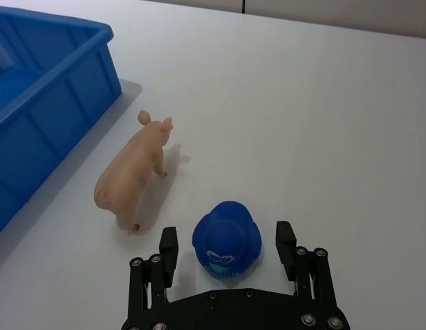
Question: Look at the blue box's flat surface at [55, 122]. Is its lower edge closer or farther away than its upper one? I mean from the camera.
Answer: Farther away

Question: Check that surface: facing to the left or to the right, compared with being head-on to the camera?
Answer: Right

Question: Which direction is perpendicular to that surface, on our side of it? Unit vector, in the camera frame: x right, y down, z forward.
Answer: x=0.94, y=0.29, z=-0.16

